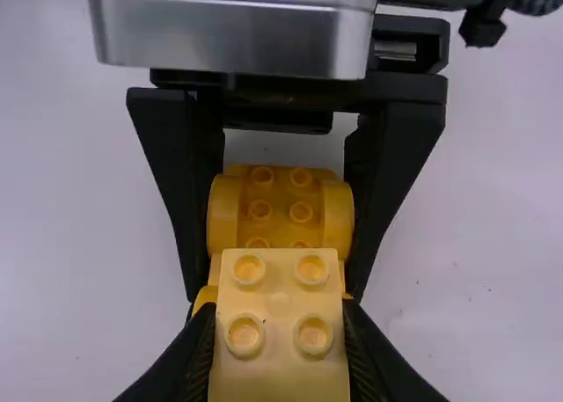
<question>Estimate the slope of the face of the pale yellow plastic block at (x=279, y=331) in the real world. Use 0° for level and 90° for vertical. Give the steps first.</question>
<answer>Normal (right, down, forward): x=0.03, y=-0.47, z=-0.88
Up: x=0.07, y=-0.49, z=-0.87
Result: 3°</answer>
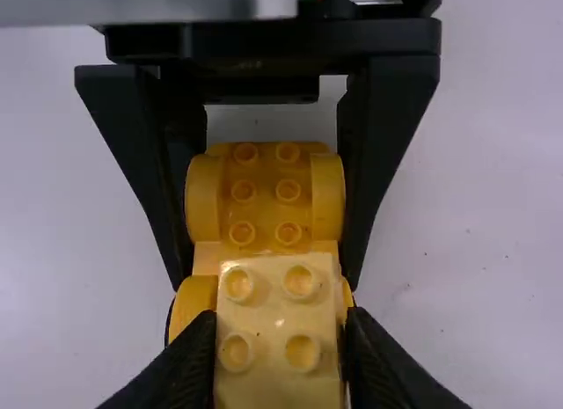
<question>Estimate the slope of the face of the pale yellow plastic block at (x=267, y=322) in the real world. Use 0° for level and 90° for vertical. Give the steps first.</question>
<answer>Normal (right, down, forward): x=-0.05, y=-0.30, z=-0.95
Up: x=-0.01, y=-0.42, z=-0.91
Result: 8°</answer>
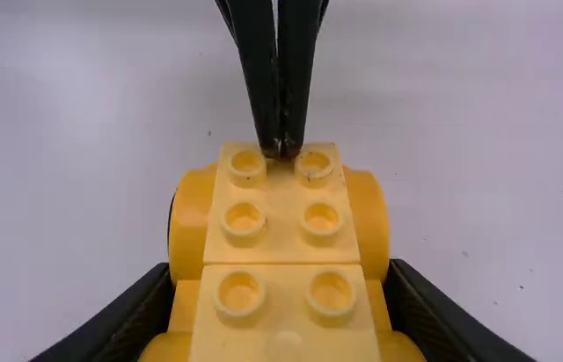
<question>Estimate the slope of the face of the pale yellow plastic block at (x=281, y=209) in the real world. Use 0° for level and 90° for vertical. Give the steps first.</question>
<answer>Normal (right, down, forward): x=0.02, y=-0.63, z=-0.77
Up: x=0.02, y=-0.65, z=-0.76
Result: 1°</answer>
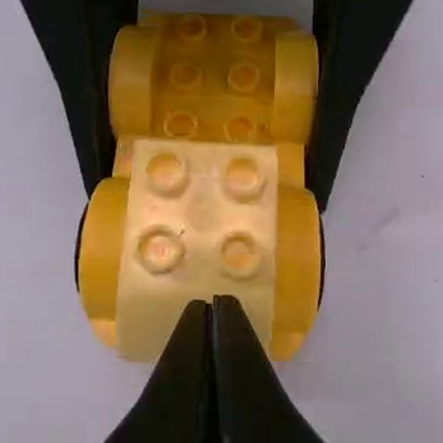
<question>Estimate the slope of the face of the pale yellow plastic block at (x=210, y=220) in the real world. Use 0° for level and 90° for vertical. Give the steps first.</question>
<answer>Normal (right, down, forward): x=0.05, y=-0.05, z=-1.00
Up: x=0.01, y=-0.26, z=-0.96
Result: 13°</answer>
